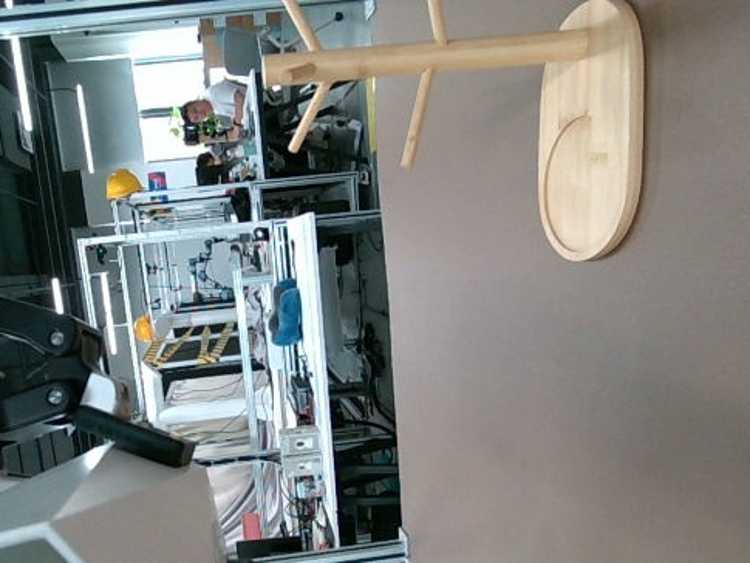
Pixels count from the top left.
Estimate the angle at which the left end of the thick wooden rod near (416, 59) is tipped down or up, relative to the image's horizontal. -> down by 5°
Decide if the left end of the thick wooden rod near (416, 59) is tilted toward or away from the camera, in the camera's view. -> toward
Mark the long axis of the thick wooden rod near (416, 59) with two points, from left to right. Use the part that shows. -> (263, 72) and (588, 45)
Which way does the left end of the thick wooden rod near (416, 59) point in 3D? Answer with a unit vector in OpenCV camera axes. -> x=-0.96, y=0.09, z=-0.26
